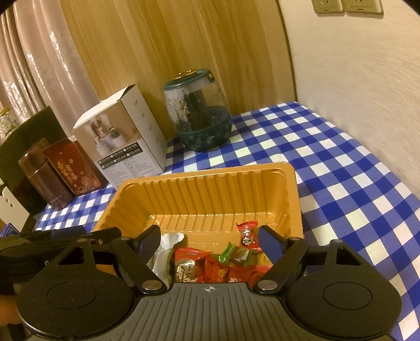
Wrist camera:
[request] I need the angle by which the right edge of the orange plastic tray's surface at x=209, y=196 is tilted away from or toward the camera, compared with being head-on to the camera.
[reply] Toward the camera by 19 degrees.
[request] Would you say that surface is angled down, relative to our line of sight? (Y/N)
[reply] Y
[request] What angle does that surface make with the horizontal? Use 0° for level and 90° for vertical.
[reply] 75 degrees.
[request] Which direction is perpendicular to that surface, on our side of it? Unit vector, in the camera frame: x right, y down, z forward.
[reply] (-0.27, 0.44, -0.86)
